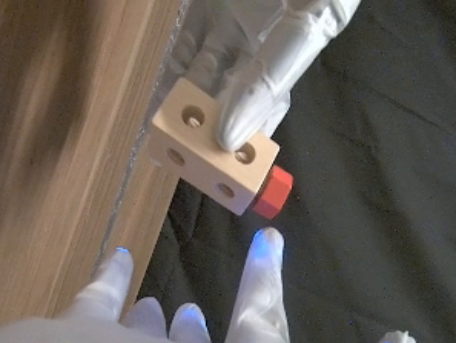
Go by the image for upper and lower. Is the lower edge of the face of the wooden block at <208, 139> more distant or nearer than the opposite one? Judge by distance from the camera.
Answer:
Nearer
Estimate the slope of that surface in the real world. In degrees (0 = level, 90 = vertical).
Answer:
81°
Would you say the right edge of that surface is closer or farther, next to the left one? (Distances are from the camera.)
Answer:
Farther
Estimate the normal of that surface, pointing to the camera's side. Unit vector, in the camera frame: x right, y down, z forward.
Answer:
(0.22, -0.42, -0.88)
